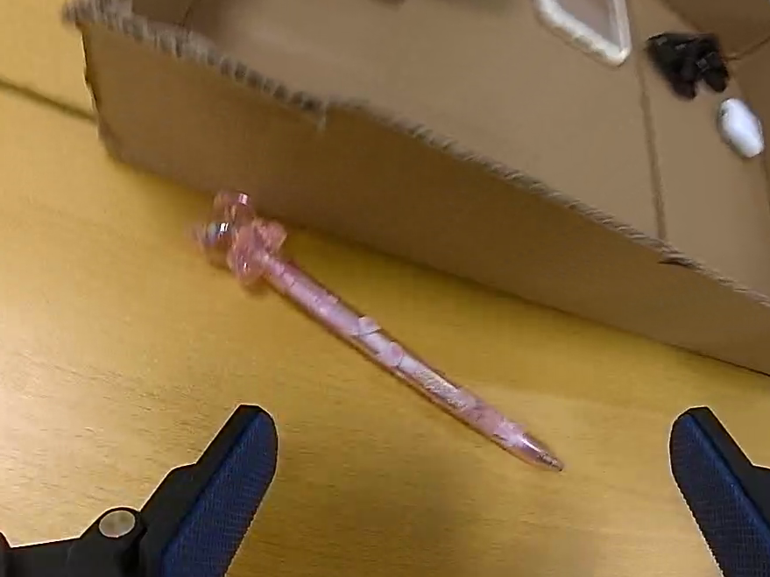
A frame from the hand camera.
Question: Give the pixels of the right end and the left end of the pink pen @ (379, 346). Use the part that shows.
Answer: (562, 468) and (204, 213)

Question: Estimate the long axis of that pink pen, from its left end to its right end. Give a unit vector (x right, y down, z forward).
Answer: [0.79, 0.59, 0.15]

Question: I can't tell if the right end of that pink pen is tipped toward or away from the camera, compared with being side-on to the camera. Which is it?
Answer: Away

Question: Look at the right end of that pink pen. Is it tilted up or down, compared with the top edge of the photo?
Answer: Down

